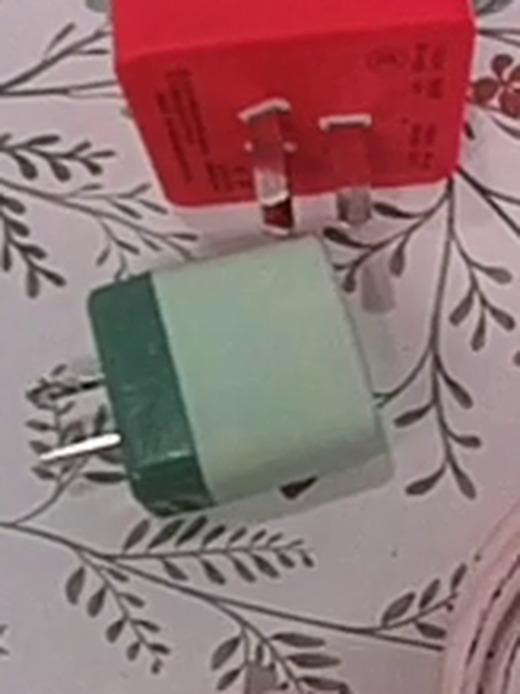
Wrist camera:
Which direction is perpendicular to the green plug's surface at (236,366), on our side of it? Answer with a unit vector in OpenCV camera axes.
[-0.06, -0.29, -0.96]
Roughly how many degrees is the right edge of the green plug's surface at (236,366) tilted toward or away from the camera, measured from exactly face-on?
5 degrees toward
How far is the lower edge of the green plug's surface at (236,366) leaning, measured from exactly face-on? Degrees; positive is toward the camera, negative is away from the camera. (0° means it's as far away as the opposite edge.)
16
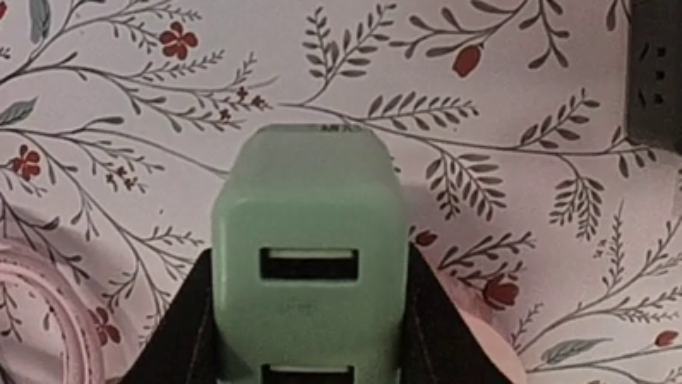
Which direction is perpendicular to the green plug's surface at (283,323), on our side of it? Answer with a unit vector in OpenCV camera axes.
[0.06, 0.33, -0.94]
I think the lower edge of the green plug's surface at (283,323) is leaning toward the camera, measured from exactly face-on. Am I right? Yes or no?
no
